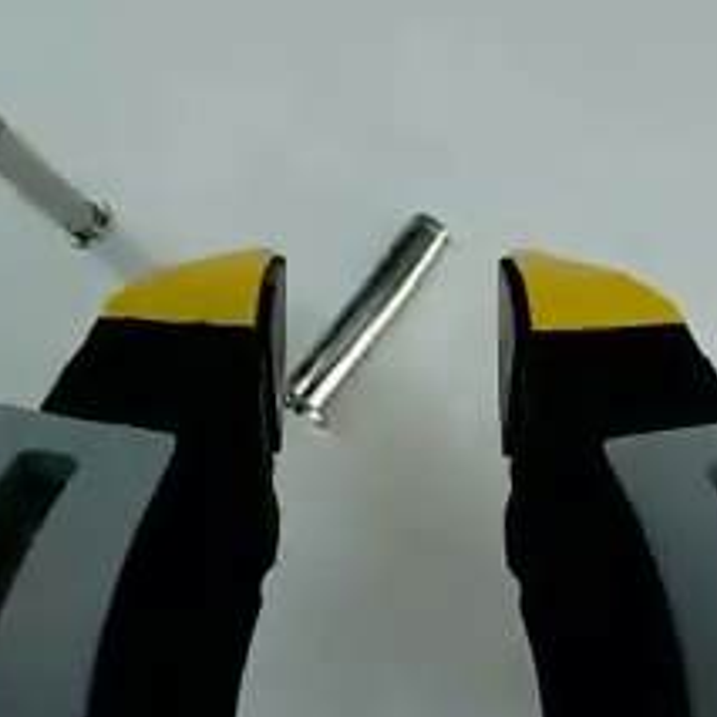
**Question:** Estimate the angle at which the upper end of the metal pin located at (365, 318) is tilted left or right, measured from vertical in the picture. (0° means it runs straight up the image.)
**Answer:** right by 37 degrees

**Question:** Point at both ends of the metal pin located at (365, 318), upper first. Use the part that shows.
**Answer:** (436, 220) and (292, 411)

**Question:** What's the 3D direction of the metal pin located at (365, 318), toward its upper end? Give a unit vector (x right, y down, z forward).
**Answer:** (0.58, -0.81, -0.04)

